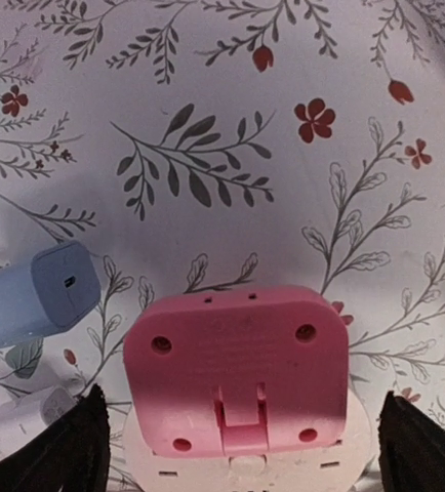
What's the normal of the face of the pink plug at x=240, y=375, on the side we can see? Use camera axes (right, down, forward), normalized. [-0.05, 0.15, -0.99]
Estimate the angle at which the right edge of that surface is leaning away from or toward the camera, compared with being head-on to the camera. 0 deg
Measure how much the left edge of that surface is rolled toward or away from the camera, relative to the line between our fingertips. 1 deg toward
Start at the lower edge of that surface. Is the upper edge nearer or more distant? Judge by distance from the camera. nearer
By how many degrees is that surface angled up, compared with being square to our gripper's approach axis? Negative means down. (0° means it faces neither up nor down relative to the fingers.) 17
